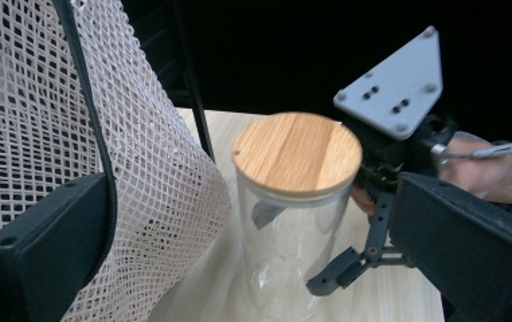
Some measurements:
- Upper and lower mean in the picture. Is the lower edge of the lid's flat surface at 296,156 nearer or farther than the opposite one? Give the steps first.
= Normal (right, down, forward): [-0.02, -0.74, -0.67]
Result: nearer
